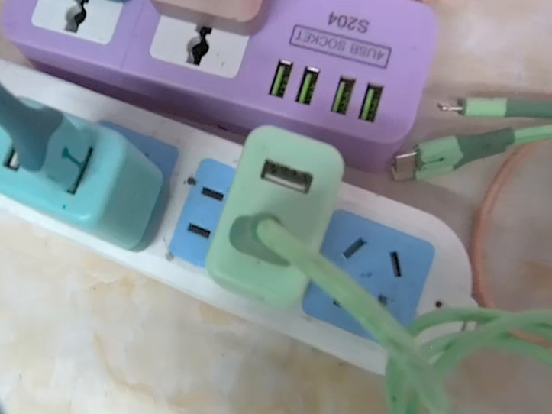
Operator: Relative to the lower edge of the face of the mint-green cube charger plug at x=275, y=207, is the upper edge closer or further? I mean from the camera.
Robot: Further.
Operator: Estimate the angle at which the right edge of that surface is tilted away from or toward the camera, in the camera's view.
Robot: 2° away from the camera.
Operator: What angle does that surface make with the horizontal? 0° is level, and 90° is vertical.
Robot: 5°.
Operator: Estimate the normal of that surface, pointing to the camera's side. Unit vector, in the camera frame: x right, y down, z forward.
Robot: [0.04, -0.18, -0.98]
